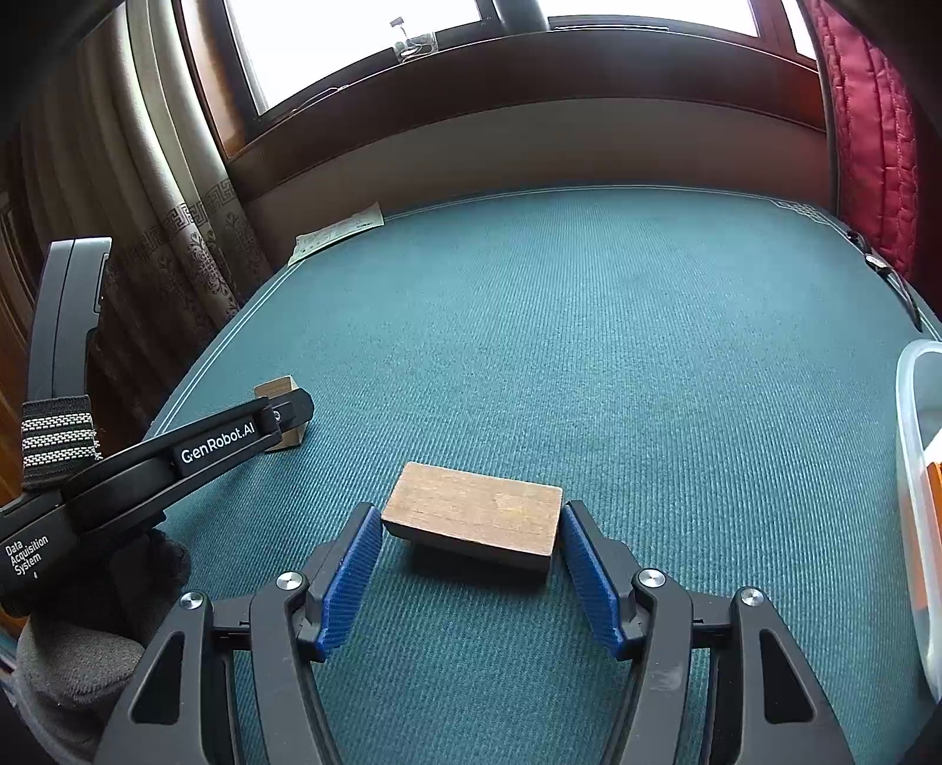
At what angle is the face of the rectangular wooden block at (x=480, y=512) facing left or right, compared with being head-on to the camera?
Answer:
6° left
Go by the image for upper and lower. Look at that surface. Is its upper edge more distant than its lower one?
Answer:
yes
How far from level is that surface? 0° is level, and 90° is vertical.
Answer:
9°
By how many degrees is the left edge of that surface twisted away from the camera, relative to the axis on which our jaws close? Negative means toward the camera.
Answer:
6
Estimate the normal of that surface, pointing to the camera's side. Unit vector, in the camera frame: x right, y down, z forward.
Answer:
[-0.11, -0.76, -0.64]
